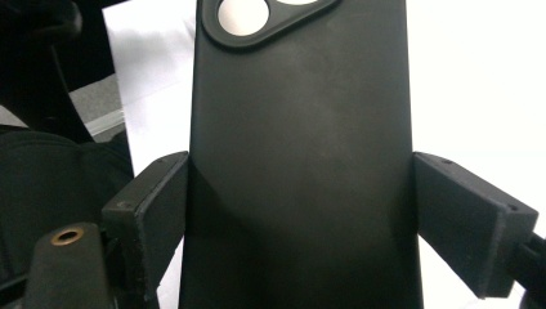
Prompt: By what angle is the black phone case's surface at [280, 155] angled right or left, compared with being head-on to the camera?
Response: 3 degrees left.

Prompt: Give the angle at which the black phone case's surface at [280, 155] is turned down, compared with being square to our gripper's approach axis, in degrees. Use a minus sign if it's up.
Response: -27

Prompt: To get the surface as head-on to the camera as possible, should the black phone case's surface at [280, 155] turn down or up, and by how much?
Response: Turn it 9 degrees down.

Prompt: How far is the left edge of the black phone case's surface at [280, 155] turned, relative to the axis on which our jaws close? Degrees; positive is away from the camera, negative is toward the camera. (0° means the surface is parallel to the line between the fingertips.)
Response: 5

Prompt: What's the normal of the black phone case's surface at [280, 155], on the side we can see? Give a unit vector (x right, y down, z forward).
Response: x=-0.08, y=-0.15, z=-0.99

